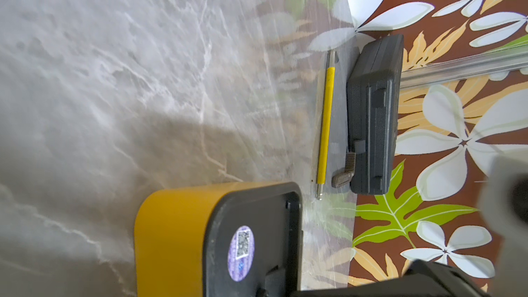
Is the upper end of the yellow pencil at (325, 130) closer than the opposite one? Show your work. Ends: upper (332, 50); lower (319, 199)
Axis, lower to upper (right, down, forward): [0.04, -0.98, 0.18]
Result: Nope.
